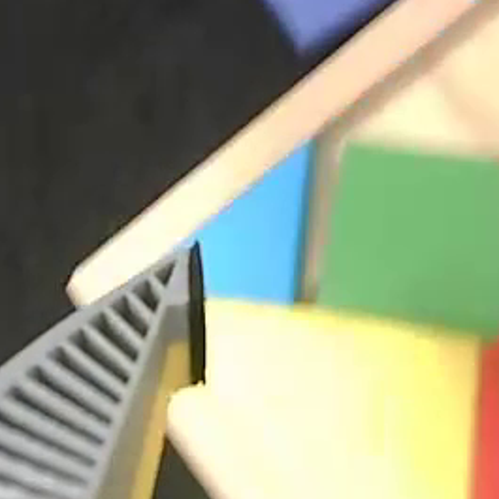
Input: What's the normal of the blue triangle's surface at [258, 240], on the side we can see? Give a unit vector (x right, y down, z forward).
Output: (-0.18, -0.05, -0.98)
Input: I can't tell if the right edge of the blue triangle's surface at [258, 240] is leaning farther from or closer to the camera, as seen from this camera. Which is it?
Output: Closer to the camera
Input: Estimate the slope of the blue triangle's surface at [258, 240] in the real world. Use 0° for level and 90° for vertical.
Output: 1°
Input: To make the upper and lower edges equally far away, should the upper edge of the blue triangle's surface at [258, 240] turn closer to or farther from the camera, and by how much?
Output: Turn it 4° closer to the camera
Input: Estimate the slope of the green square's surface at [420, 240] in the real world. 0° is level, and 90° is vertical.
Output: 2°
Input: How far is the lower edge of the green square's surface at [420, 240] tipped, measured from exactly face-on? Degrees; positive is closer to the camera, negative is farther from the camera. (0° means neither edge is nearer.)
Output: 5
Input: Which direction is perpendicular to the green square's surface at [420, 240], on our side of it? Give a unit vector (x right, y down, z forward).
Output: (-0.20, -0.07, -0.98)
